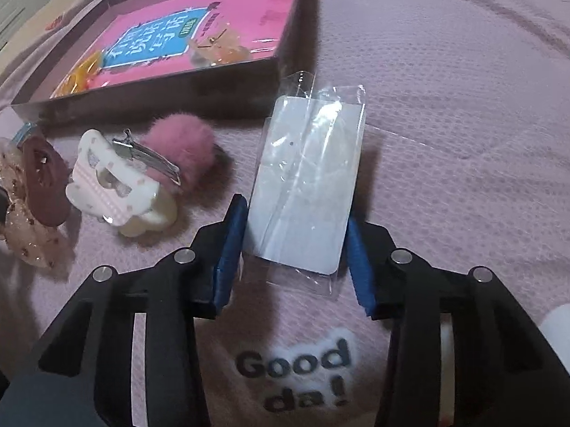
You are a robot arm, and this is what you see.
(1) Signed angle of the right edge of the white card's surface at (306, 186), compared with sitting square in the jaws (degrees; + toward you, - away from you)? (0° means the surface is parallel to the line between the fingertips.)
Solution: 10
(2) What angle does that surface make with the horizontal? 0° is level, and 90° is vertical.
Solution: 15°
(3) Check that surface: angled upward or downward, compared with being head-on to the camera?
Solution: up
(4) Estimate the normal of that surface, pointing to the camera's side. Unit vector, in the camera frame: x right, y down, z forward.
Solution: [-0.20, -0.11, -0.97]
